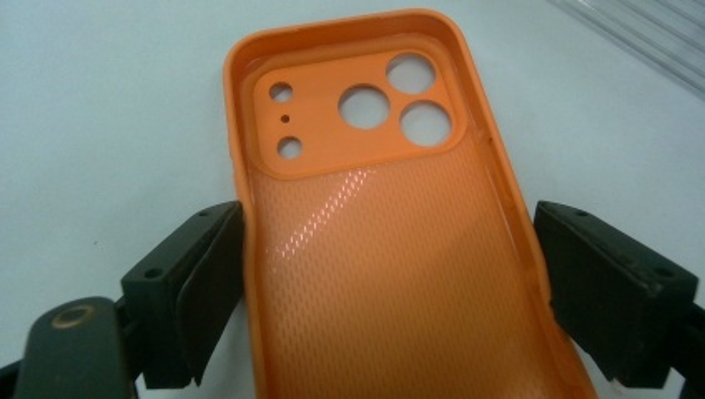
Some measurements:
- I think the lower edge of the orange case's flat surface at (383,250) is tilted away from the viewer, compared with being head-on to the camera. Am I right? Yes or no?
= no
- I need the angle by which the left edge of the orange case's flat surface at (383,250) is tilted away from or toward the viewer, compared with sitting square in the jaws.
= 1° away
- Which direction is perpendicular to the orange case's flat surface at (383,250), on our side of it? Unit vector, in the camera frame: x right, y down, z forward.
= x=-0.01, y=-0.33, z=-0.94
